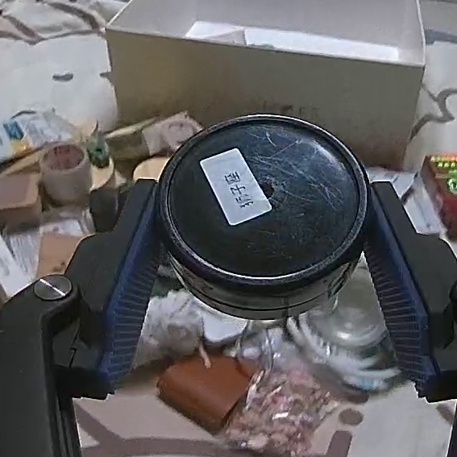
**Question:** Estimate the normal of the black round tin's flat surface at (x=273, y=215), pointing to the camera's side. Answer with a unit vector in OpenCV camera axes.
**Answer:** (-0.09, -0.43, -0.90)

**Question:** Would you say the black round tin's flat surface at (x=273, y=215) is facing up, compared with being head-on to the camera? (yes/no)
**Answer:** yes

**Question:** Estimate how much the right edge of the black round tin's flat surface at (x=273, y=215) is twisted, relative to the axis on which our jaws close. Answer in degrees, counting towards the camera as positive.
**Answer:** 2

